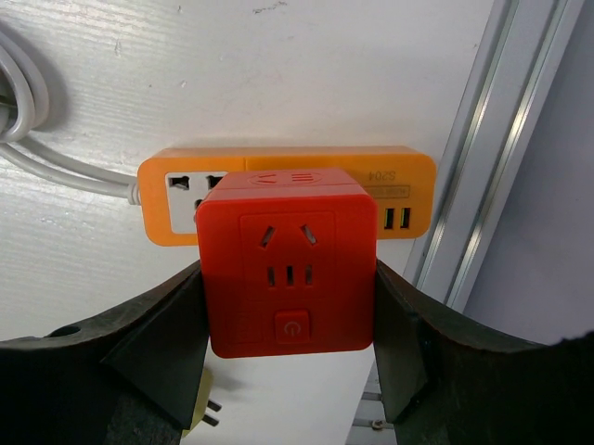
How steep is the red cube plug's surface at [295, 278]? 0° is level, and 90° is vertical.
6 deg

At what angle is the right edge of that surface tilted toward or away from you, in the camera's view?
away from me by 4 deg

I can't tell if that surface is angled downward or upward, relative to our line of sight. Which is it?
downward

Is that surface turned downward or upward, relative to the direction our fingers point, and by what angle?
upward by 37 deg

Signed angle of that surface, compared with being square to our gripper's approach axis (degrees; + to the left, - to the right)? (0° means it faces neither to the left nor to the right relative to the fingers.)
-7

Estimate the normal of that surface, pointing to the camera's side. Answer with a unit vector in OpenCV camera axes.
(0.07, 0.23, -0.97)

